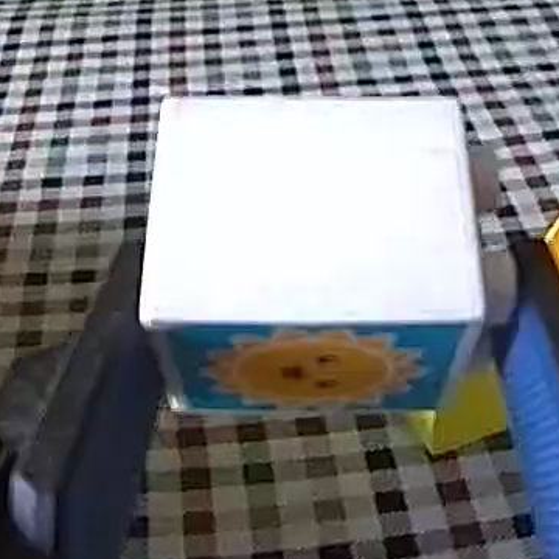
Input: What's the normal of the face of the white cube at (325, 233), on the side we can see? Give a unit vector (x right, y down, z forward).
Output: [-0.03, -0.45, -0.89]
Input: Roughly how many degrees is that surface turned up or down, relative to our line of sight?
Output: Up by 29°.
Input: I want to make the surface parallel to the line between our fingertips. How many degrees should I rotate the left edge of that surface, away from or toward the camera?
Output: 0°.
